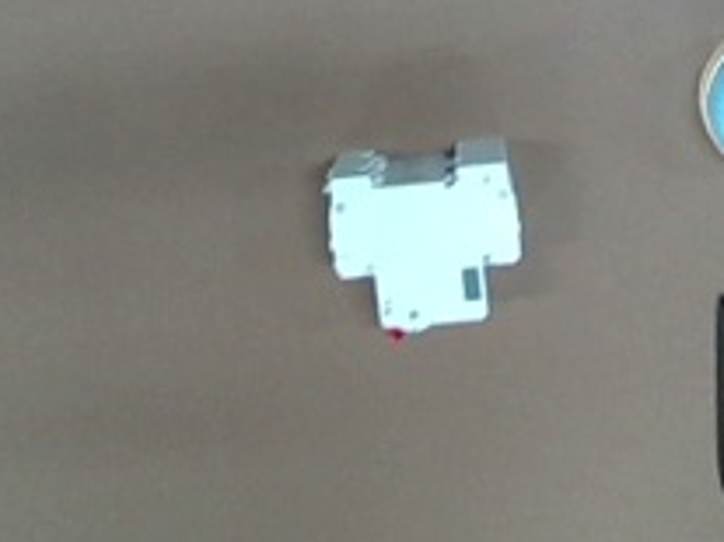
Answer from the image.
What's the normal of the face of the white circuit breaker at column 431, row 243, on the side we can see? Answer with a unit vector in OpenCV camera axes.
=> x=-0.07, y=0.39, z=-0.92
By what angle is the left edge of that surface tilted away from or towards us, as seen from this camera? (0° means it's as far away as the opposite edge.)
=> Away by 1 degree.
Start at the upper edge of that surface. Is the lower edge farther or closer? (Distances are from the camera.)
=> Farther.
